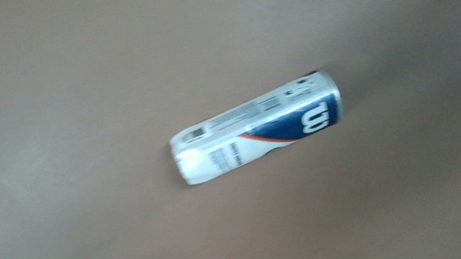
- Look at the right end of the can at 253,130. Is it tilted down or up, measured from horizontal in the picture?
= up
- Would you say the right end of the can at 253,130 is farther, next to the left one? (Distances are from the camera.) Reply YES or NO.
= YES
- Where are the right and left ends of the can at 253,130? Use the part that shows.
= 338,90 and 177,166
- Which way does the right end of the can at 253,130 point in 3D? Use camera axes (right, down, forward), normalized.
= (0.90, -0.42, 0.08)
